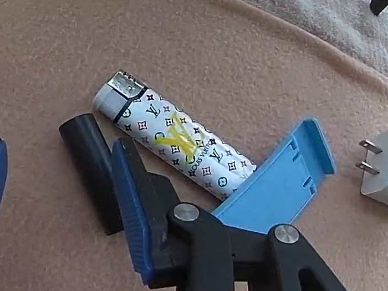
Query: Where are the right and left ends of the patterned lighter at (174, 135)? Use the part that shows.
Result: (244, 185) and (103, 85)
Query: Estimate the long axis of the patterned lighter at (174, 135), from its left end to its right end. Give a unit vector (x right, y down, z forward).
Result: x=0.81, y=0.57, z=0.13
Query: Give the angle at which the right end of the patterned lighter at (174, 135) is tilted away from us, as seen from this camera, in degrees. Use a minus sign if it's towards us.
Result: 4
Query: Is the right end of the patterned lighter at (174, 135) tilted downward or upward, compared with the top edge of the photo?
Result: Down.
